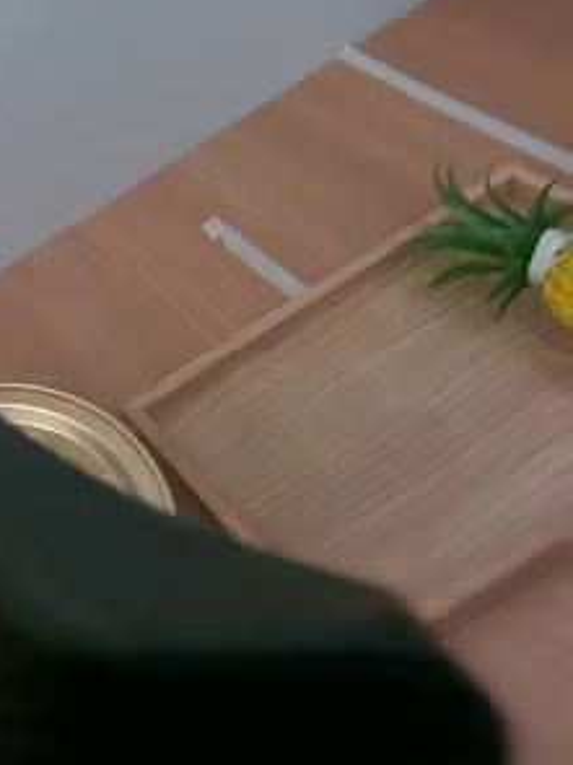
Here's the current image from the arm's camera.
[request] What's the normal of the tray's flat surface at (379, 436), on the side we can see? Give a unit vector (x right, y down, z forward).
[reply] x=-0.05, y=-0.54, z=-0.84
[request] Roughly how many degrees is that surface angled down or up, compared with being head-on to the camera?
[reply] Up by 31 deg.
